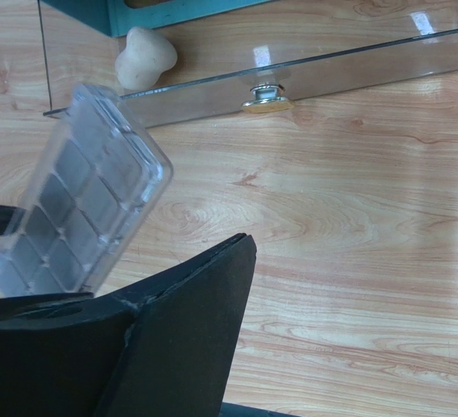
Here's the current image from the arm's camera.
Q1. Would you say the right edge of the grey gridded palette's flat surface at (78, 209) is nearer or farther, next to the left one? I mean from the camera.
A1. Nearer.

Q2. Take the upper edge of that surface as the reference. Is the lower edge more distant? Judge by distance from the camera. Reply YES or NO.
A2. YES

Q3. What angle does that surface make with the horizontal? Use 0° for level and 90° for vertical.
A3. 14°.

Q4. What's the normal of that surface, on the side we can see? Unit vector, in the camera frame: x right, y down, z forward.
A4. [-0.61, 0.19, -0.77]

